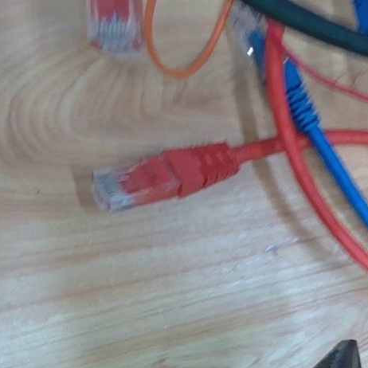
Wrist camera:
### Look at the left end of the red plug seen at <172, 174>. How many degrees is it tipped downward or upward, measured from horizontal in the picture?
Down by 16 degrees.

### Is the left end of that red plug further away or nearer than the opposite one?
Nearer.

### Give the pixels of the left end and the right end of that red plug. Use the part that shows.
<93, 197> and <245, 152>

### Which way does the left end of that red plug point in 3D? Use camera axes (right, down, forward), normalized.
[-0.90, 0.33, -0.30]

